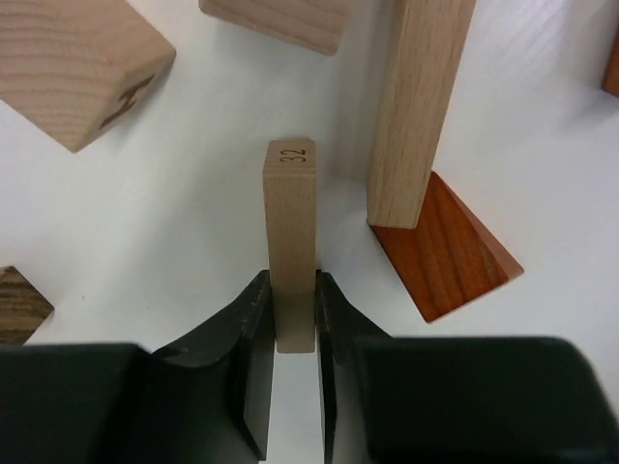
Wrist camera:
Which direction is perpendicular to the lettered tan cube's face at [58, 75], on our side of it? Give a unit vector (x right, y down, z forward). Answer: (-0.09, 0.58, -0.81)
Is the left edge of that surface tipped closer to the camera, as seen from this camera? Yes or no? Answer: no
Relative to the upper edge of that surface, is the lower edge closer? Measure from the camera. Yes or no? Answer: no
